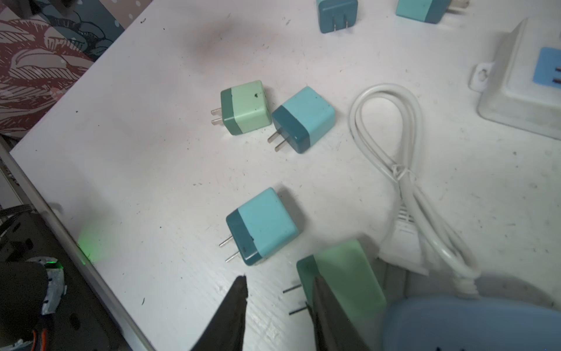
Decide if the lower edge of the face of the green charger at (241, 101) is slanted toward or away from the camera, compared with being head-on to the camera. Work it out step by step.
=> Normal (right, down, forward): x=-0.16, y=-0.34, z=-0.93
Result: Toward
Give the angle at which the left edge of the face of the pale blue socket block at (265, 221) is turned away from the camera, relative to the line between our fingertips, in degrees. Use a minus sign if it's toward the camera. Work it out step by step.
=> Normal (right, down, forward): x=-0.15, y=-0.37, z=-0.92
Line between the fingertips: x=1.00, y=0.00, z=0.01
Result: 9
